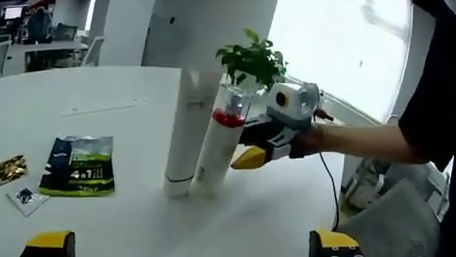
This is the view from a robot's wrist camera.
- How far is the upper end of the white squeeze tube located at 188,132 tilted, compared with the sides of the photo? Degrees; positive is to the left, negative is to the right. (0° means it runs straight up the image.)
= -13
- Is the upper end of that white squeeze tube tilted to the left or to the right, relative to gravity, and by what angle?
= To the left by 1 degree.
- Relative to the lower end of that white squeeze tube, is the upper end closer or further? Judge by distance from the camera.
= Closer.
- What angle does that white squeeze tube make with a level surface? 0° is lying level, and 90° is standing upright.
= 88 degrees.
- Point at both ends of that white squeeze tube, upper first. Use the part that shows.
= 203,68 and 174,197
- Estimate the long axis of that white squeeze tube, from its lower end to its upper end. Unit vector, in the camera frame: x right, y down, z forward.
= x=0.28, y=-0.90, z=-0.34
